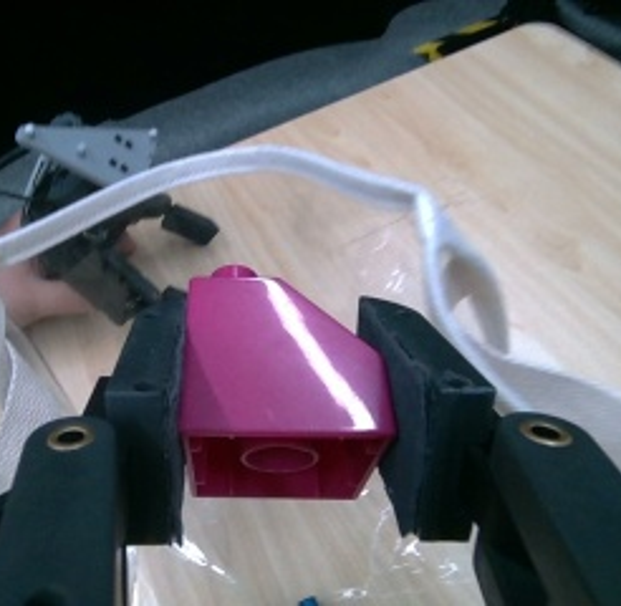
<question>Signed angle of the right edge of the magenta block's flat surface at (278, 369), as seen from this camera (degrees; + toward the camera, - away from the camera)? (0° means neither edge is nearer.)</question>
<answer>-2</answer>
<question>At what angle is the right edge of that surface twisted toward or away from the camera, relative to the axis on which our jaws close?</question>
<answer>toward by 3 degrees</answer>
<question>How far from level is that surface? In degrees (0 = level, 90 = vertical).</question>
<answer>11 degrees</answer>
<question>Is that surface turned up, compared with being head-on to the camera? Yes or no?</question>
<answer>yes</answer>
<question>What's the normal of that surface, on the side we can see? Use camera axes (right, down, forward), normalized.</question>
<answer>x=0.07, y=-0.67, z=-0.74</answer>
